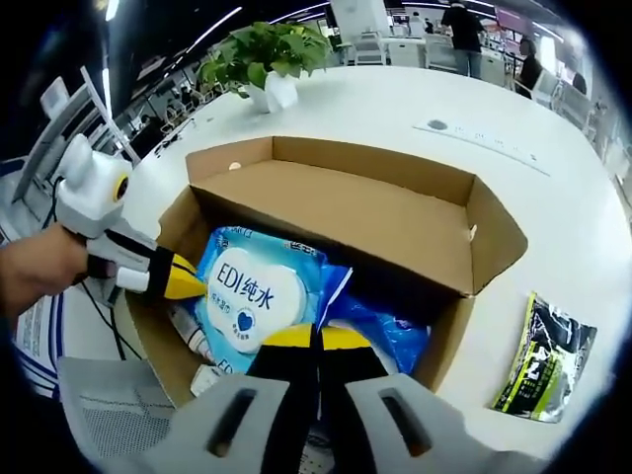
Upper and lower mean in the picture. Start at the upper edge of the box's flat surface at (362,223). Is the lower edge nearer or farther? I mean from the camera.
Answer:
nearer
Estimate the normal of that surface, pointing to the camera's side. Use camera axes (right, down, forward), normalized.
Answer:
x=0.03, y=-0.85, z=-0.52
